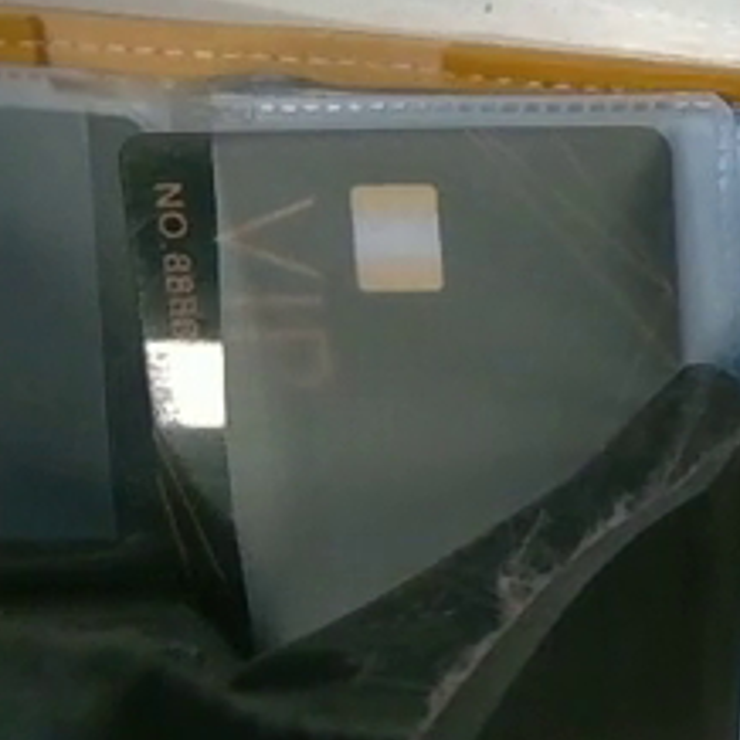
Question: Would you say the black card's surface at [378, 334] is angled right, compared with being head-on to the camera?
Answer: no

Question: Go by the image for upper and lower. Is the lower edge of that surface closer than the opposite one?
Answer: no

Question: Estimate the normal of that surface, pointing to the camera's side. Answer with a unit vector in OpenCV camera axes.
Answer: [-0.37, 0.29, -0.88]

